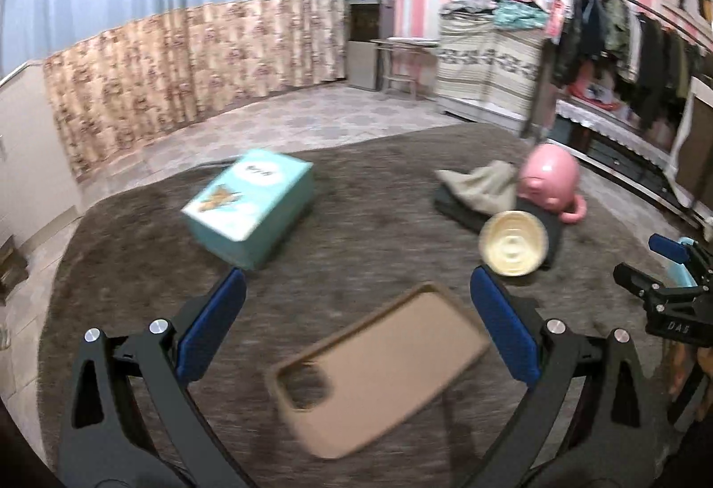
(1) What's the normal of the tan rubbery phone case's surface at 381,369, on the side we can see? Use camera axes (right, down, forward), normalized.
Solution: x=0.00, y=-0.70, z=-0.71
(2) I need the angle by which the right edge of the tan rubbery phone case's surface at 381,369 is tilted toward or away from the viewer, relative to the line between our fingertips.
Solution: Toward by 1°.
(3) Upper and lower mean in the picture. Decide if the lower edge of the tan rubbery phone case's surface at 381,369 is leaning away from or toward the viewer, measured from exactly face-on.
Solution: Toward.
